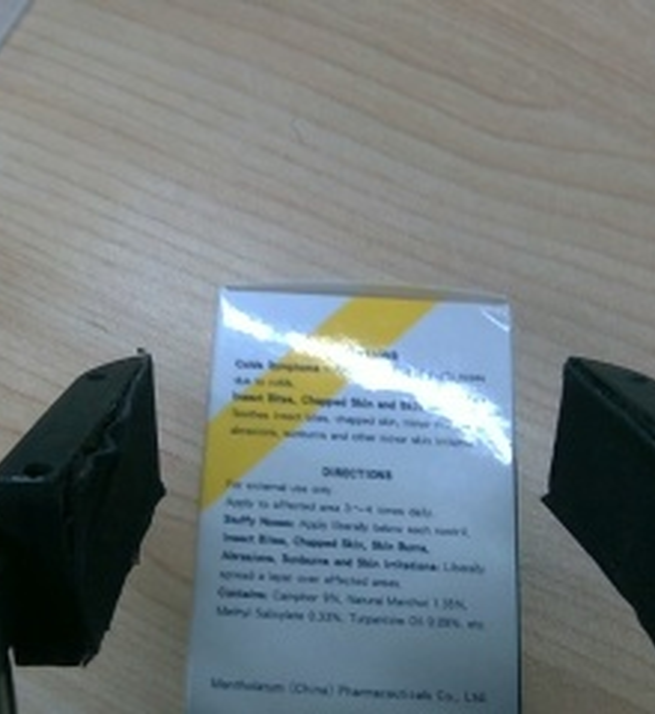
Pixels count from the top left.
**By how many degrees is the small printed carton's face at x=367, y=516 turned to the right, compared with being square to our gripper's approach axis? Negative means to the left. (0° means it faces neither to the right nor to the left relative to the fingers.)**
-2

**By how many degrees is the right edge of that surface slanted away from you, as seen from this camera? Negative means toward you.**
4

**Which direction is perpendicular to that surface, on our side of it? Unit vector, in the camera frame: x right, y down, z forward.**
[0.02, -0.19, -0.98]

